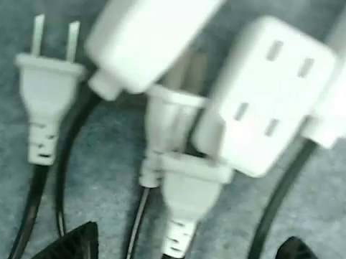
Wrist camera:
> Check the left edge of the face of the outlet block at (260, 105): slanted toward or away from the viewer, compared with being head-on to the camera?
toward the viewer
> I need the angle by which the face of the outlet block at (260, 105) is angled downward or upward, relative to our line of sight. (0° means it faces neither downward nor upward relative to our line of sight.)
4 degrees downward
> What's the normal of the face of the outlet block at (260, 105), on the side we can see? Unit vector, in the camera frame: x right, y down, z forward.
x=0.10, y=0.12, z=-0.99
